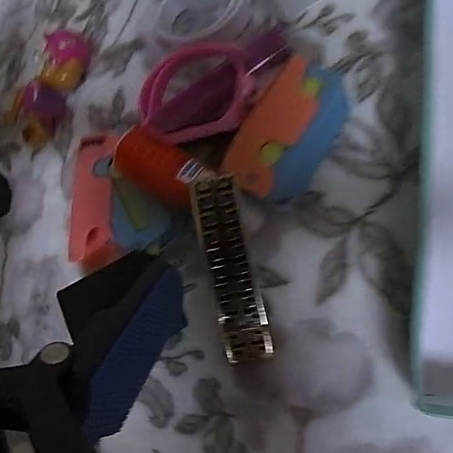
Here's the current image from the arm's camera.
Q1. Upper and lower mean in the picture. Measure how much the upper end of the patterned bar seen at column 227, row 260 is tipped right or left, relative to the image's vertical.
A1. left by 14°

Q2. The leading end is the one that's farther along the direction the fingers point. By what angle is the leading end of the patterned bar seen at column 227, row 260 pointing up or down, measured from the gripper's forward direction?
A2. up by 68°

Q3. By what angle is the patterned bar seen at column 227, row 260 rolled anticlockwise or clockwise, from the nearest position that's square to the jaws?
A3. anticlockwise by 15°

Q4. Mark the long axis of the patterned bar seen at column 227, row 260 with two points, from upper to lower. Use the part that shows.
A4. column 203, row 156 and column 256, row 361

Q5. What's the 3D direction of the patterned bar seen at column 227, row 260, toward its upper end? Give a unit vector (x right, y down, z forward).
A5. (-0.22, -0.97, -0.01)

